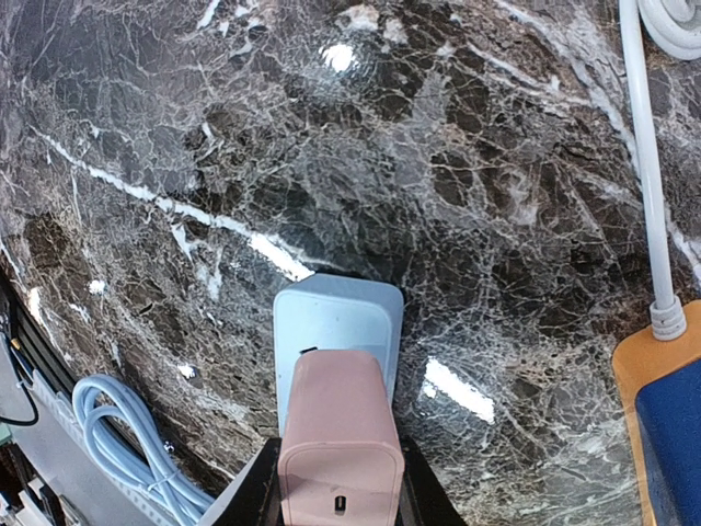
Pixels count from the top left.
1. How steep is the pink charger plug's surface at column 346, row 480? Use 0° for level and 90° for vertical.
22 degrees
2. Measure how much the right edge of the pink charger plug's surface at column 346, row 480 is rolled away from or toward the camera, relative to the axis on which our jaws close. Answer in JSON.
{"direction": "away", "degrees": 2}
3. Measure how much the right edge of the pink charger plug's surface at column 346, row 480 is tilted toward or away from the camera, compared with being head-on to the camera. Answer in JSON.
{"direction": "away", "degrees": 3}
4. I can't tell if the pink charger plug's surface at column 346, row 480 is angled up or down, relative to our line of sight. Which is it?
Down
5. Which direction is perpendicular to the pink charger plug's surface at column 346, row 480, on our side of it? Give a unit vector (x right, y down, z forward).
(0.05, 0.18, -0.98)
